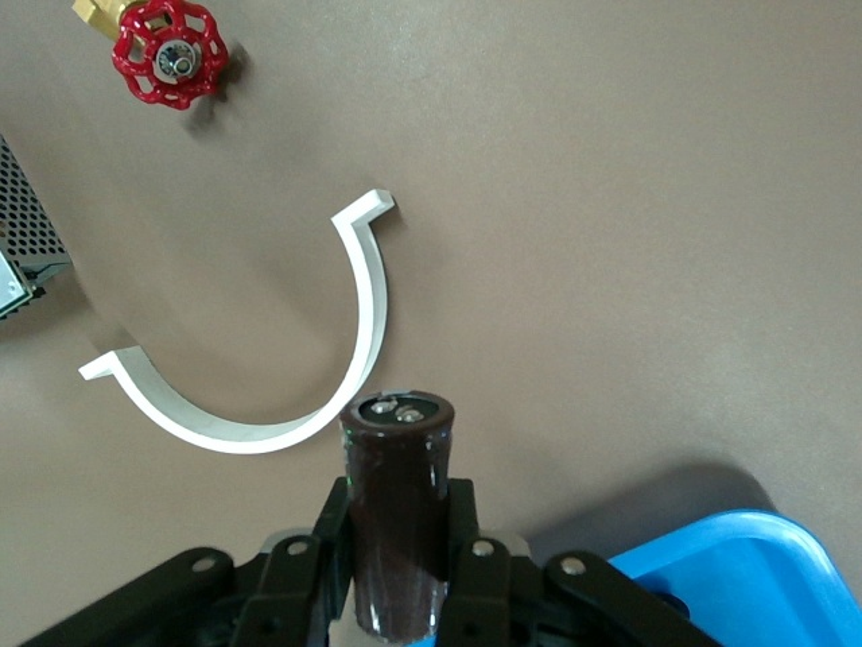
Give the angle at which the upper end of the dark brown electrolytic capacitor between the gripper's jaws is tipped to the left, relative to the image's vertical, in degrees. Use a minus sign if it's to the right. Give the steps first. Ends: upper (x=393, y=391); lower (x=401, y=643)
Result: 2
